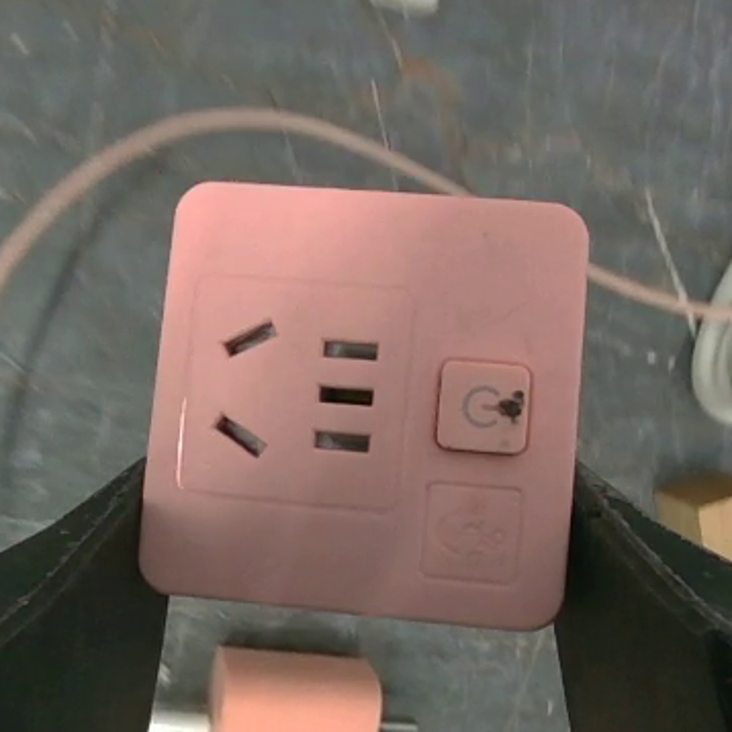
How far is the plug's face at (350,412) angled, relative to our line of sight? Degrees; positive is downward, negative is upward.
-1
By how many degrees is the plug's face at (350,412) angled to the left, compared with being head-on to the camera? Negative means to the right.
5
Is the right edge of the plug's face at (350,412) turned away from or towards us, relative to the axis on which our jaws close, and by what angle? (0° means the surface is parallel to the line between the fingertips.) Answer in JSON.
{"direction": "towards", "degrees": 4}
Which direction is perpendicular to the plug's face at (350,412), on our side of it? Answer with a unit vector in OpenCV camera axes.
(-0.08, -0.07, -0.99)
